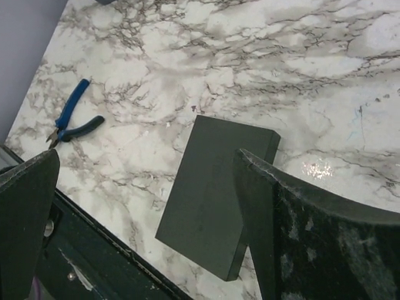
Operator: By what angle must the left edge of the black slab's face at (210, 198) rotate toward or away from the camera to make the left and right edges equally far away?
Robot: Turn it 29° toward the camera.
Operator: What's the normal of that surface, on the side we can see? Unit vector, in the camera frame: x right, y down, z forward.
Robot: (-0.51, -0.21, -0.84)
